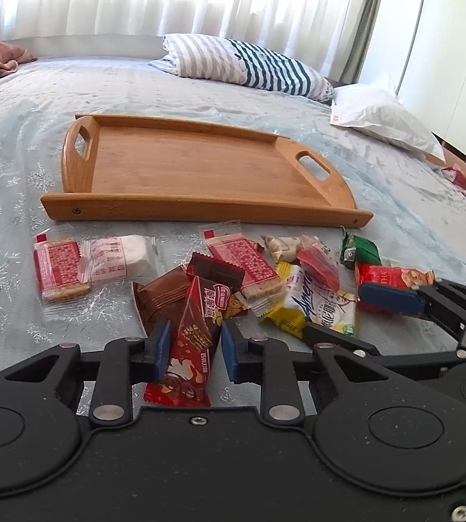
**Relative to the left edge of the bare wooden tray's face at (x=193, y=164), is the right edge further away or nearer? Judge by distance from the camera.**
Further away

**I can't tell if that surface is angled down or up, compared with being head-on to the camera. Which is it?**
Up

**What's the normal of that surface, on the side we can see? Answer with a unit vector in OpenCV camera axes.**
(0.27, -0.72, -0.64)

